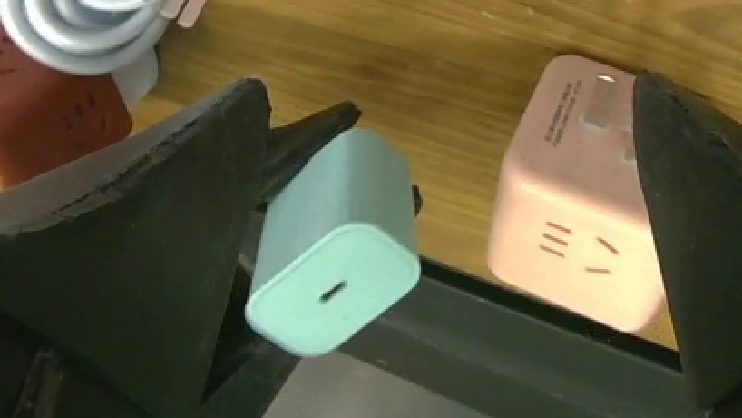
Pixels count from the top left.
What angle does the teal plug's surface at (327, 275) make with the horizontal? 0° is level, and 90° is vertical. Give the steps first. Normal (right, down, forward): x=-0.01, y=0.63, z=-0.77
Up: x=-0.46, y=0.75, z=-0.48
Result: 32°
